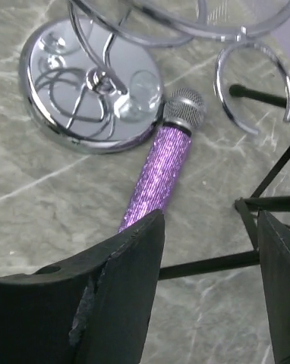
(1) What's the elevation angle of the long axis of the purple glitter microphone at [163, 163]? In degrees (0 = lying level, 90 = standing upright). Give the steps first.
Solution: Ends: upper [194, 91]; lower [132, 236]
Axis, lower to upper (right, down, forward): (0.39, -0.91, 0.13)
Up: (0.32, -0.08, -0.94)
Result: 4 degrees
